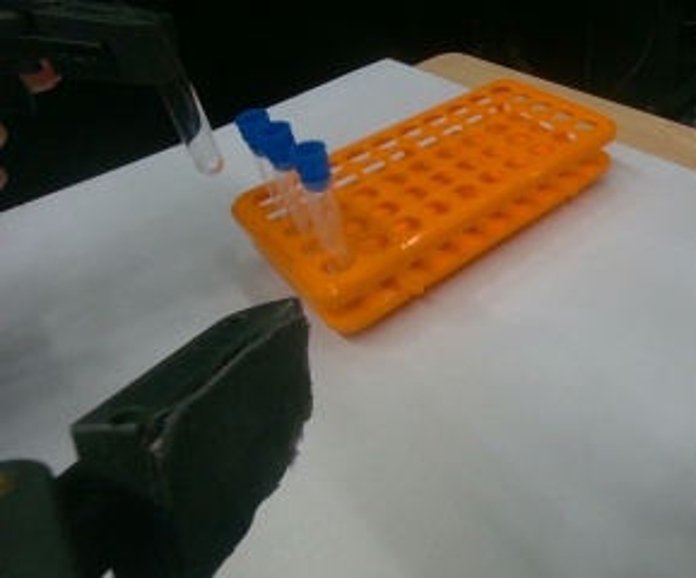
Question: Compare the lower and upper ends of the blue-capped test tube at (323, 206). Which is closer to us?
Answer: the upper end

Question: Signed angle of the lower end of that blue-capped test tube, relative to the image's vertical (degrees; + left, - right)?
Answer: -15

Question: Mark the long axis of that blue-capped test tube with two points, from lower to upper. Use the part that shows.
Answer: (339, 269) and (305, 141)

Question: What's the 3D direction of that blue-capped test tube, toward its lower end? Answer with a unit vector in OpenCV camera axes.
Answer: (0.18, 0.70, 0.69)

